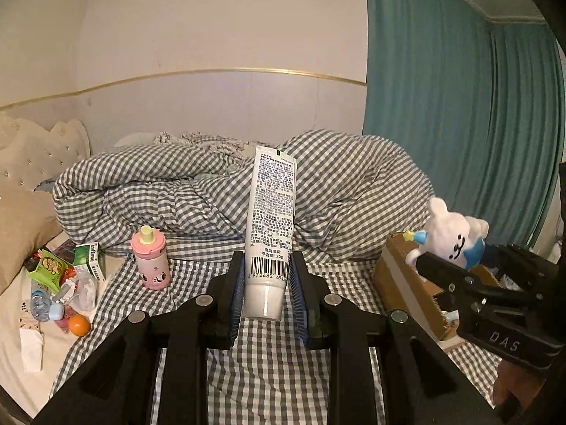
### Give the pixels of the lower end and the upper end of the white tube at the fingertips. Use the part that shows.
262,319 and 276,147

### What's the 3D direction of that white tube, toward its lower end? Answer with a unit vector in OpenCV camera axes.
x=-0.05, y=0.89, z=-0.46

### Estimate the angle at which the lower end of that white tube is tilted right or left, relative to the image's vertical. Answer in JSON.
{"direction": "left", "degrees": 5}

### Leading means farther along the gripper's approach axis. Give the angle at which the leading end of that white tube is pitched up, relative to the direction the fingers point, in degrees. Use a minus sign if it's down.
44

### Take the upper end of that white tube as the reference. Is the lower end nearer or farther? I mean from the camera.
nearer

